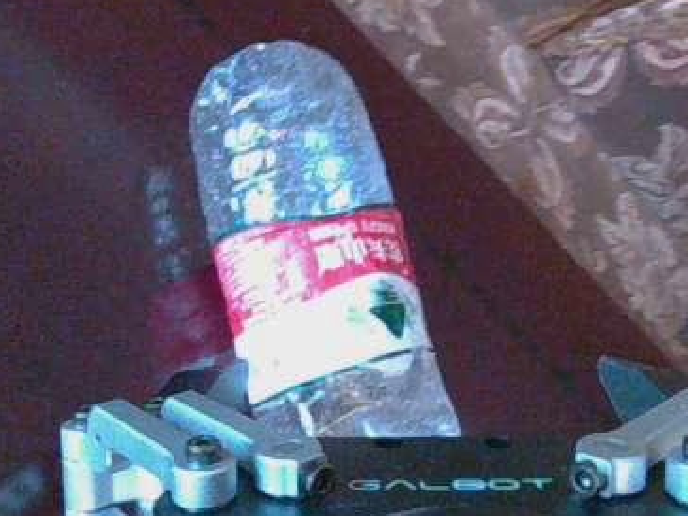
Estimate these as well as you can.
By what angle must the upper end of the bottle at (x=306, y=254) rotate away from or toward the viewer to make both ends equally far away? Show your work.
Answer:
Ends: upper (x=247, y=47); lower (x=367, y=465)
Axis, lower to upper (right, down, forward): [-0.28, -0.92, 0.27]
Result: Turn it 18° toward the viewer
